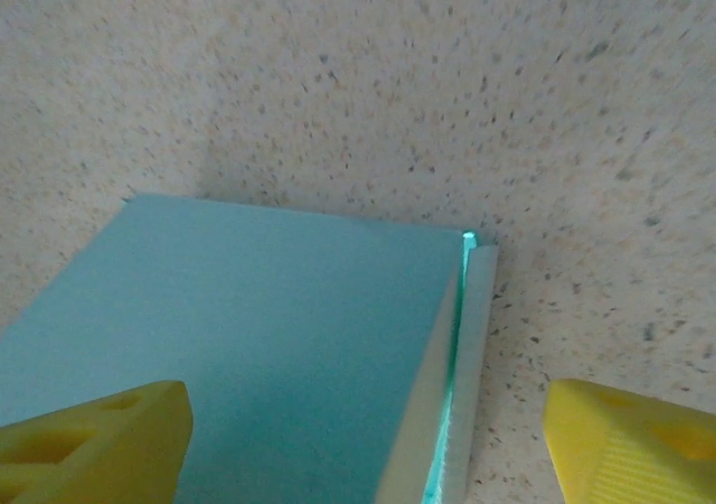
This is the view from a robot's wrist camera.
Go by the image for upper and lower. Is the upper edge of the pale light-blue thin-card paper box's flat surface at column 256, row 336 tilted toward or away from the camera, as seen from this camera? away
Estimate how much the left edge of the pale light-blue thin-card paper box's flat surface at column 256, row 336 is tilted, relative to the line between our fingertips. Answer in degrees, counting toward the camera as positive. -8
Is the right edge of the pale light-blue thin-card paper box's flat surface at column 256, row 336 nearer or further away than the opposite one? nearer
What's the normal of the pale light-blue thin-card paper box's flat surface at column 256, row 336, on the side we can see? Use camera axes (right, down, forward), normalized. [-0.15, -0.66, -0.73]
